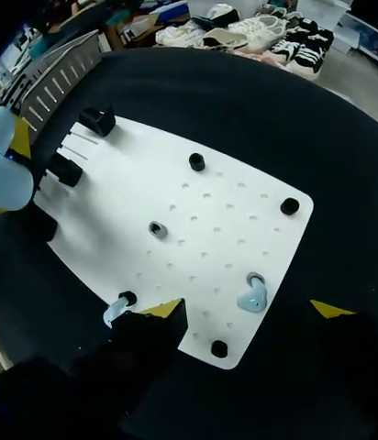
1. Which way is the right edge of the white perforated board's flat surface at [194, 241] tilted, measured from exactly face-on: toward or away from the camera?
toward the camera
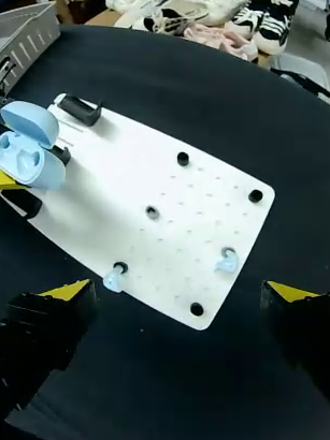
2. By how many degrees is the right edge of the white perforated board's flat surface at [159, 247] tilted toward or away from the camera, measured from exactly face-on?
6° toward the camera
